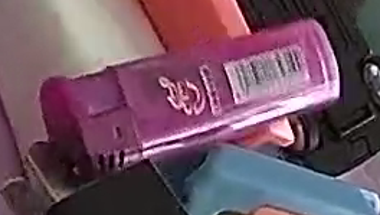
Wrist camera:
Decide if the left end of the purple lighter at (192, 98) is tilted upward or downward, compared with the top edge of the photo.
down
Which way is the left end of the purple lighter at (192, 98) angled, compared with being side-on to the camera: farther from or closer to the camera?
closer
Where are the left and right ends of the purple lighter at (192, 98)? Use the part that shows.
(46, 139) and (335, 55)
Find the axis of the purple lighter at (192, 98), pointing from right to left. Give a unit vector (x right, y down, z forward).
(-0.74, 0.19, -0.64)
